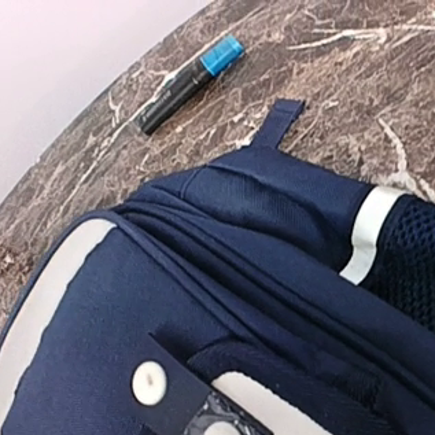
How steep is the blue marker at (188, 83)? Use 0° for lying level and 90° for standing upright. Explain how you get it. Ends: left (141, 129); right (238, 41)
Axis, right to left (right, down, forward): (-0.71, 0.65, 0.27)
Up: (-0.61, -0.44, -0.66)
Result: 2 deg
